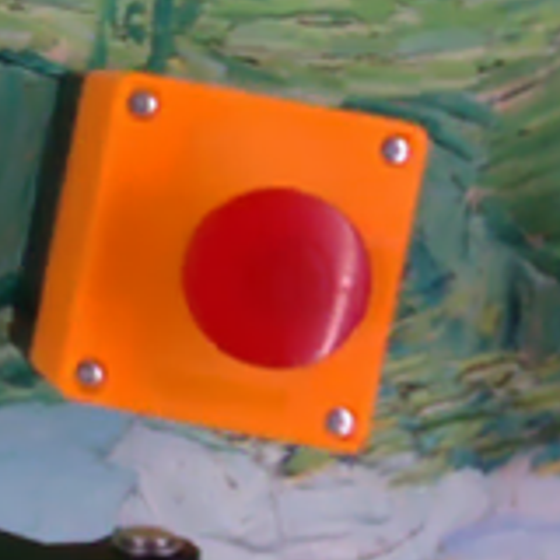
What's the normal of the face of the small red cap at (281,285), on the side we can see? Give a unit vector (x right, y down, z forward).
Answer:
(0.34, 0.13, -0.93)
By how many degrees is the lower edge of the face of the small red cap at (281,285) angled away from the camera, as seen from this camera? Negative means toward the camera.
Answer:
8
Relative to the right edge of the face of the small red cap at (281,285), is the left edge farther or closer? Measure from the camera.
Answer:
Closer.
